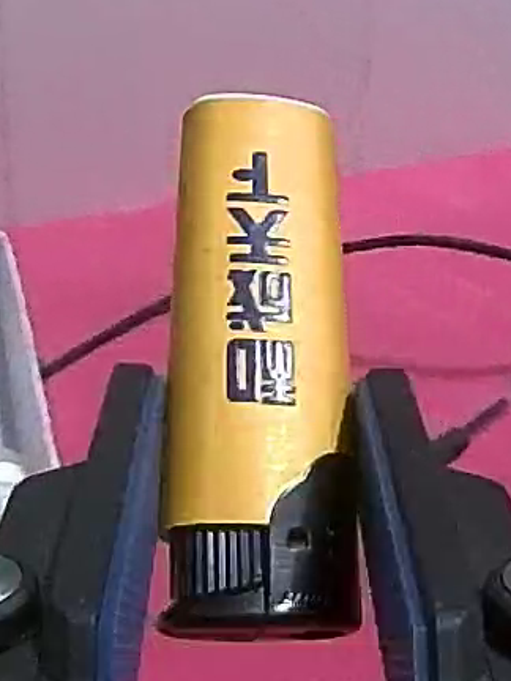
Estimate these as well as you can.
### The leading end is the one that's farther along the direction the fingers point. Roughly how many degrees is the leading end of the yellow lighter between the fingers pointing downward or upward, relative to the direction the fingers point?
up by 38°

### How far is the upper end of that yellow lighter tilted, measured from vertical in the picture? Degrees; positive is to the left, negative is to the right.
1

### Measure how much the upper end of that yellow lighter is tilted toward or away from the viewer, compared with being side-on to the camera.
away by 27°

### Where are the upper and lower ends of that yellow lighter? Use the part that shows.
column 251, row 95 and column 262, row 638

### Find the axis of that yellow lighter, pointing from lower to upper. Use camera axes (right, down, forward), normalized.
x=-0.02, y=-0.89, z=0.45

